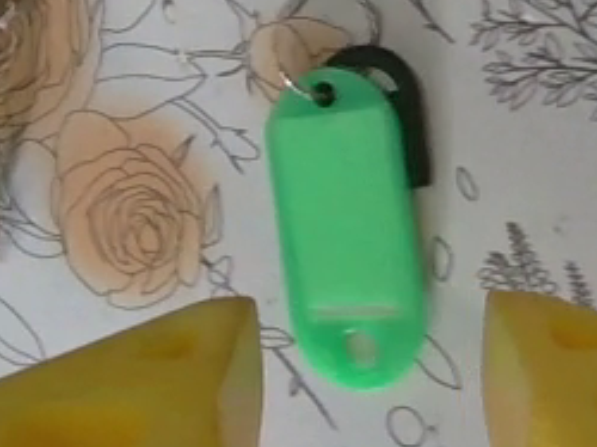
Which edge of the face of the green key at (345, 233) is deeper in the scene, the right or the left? The left edge
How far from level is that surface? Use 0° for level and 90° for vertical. 6°
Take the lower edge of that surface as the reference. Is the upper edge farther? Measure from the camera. No
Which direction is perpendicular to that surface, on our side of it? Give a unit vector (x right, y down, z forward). [-0.34, 0.24, -0.91]
